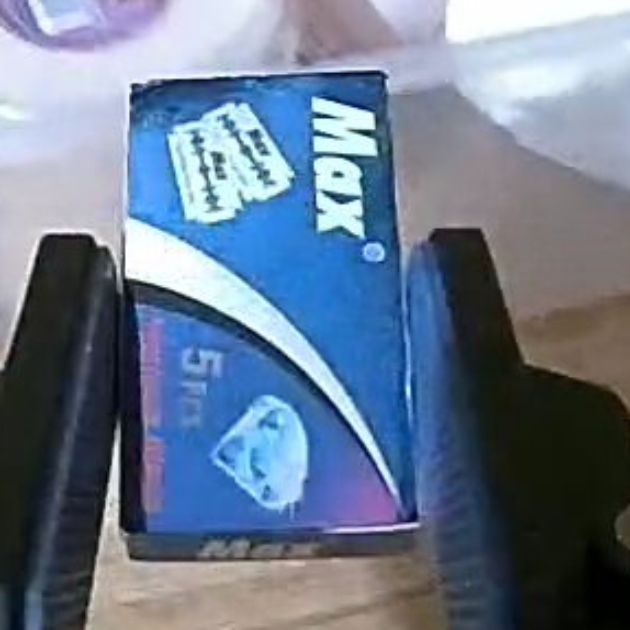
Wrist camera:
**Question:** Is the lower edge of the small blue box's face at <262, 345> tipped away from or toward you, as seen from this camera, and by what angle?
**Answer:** toward by 17°

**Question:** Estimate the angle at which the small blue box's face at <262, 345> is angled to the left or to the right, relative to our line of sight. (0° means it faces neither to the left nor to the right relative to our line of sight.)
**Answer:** left by 3°

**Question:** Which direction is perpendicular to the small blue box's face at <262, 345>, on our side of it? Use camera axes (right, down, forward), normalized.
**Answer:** [-0.01, -0.32, -0.95]

